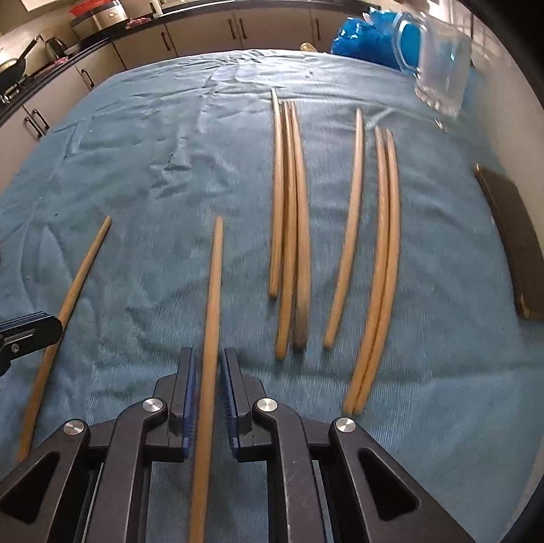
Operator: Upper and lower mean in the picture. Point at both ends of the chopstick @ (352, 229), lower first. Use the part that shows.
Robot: (324, 347) and (358, 109)
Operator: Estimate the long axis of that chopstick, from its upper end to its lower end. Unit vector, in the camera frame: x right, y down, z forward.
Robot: [-0.31, 0.85, -0.41]
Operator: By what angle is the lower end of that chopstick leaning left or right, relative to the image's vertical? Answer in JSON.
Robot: {"direction": "left", "degrees": 8}
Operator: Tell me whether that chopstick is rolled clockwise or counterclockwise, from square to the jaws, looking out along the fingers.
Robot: Clockwise
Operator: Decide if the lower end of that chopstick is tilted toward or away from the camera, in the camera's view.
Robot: Toward
